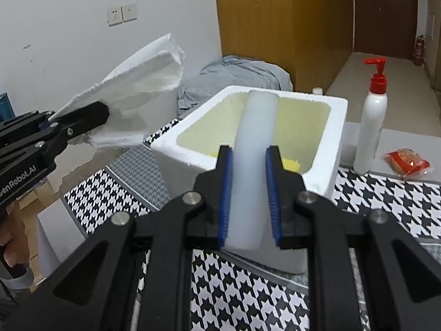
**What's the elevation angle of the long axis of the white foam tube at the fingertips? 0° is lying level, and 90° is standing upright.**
30°

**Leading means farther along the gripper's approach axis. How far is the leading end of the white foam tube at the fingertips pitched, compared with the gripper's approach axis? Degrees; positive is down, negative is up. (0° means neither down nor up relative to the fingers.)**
-41

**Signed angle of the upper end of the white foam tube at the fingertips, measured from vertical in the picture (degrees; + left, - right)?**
-5

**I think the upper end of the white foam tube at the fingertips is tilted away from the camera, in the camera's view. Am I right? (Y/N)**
Y

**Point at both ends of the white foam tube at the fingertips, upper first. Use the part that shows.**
(258, 90) and (244, 249)

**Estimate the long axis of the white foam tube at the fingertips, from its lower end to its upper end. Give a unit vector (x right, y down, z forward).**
(0.14, -0.95, 0.27)

